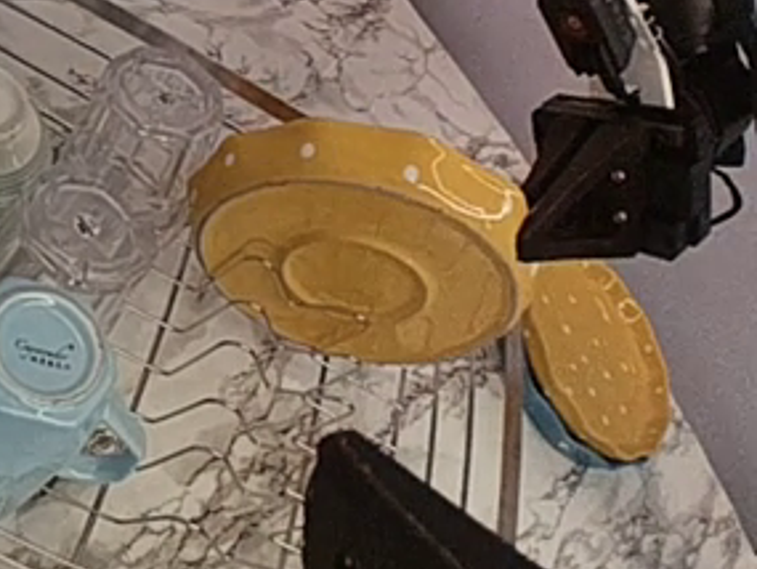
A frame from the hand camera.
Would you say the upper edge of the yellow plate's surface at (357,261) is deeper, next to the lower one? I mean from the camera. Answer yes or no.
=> no
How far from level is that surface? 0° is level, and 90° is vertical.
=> 83 deg
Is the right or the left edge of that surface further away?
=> left
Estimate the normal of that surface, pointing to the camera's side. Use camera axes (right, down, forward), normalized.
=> (-0.13, 0.81, -0.58)
